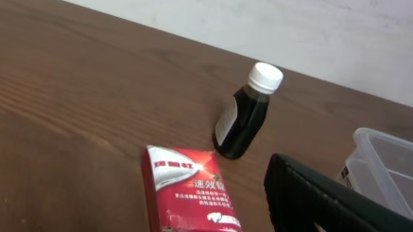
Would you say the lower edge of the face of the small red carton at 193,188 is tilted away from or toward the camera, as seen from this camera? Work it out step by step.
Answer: Normal (right, down, forward): (0.27, -0.78, -0.57)
Result: Toward.
